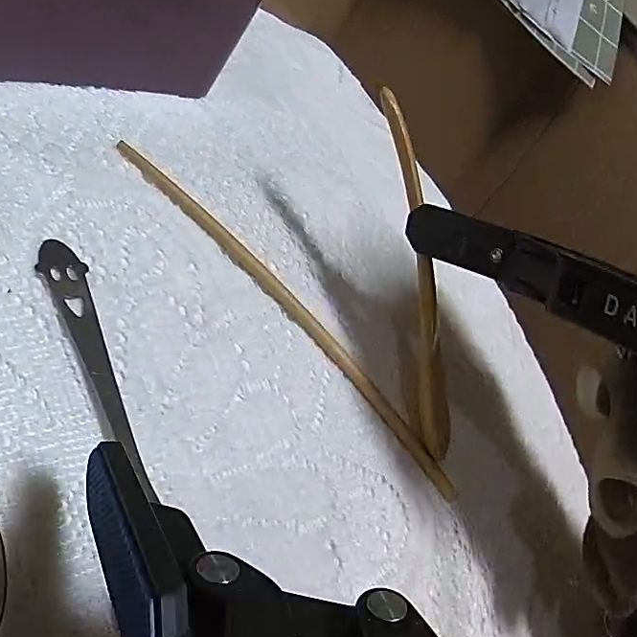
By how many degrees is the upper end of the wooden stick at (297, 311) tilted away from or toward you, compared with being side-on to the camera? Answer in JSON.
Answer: {"direction": "toward", "degrees": 5}
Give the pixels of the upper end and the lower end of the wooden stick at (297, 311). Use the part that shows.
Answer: (118, 142) and (454, 496)
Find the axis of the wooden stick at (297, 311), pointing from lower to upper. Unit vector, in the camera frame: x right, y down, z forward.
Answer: [-0.70, -0.70, -0.11]
